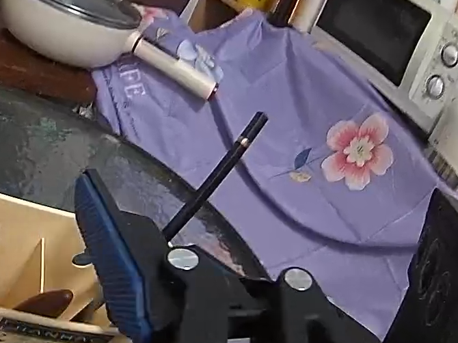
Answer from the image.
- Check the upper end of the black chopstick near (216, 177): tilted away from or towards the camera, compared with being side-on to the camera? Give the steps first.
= Ends: upper (264, 112); lower (163, 238)
Axis, lower to upper (right, down, forward): [0.63, -0.76, 0.17]
Result: Away
